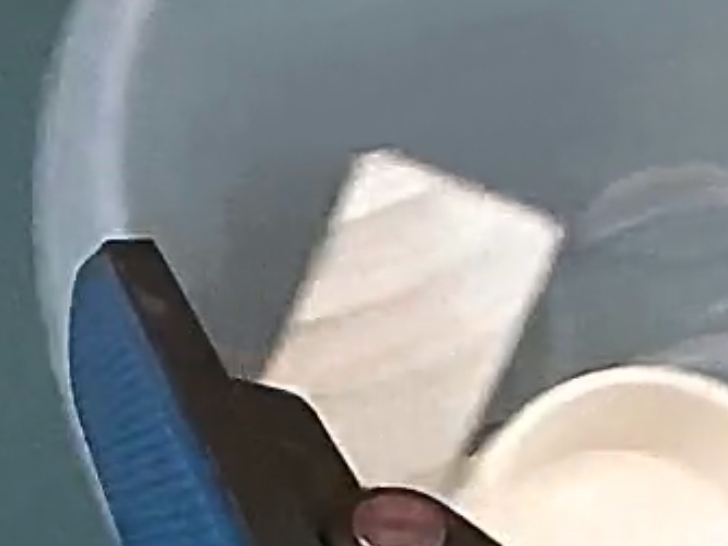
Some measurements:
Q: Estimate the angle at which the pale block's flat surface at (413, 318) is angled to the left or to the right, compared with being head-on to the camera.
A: To the left by 3°
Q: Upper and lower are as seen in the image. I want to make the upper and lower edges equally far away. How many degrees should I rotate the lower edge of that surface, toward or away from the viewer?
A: Turn it toward the viewer by 6°
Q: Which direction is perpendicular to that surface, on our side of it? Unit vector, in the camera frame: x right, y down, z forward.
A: x=-0.08, y=0.07, z=-0.99
